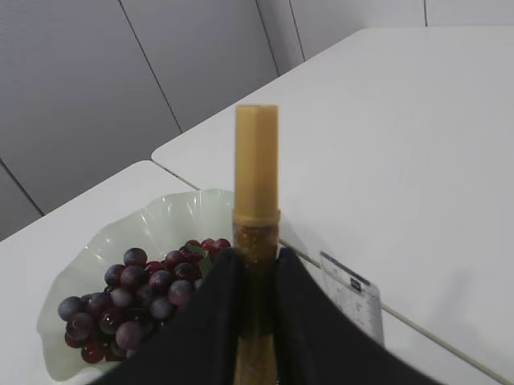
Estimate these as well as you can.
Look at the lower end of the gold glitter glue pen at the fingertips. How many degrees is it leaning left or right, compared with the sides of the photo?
1 degree right

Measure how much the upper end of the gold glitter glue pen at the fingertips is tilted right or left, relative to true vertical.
23 degrees right

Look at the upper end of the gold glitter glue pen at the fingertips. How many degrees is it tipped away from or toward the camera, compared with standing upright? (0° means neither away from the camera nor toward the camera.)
21 degrees away

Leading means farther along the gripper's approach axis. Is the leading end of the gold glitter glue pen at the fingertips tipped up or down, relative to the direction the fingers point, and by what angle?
73 degrees up

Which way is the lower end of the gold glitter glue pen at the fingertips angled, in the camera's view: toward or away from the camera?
away

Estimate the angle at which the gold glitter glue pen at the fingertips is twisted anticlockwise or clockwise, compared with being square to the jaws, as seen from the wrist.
1 degree anticlockwise

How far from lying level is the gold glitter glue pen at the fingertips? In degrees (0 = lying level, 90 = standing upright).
60 degrees

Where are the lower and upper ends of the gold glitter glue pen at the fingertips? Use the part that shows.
(259, 384) and (253, 106)

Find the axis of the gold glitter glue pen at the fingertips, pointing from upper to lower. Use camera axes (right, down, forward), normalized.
(0.02, 0.99, 0.16)

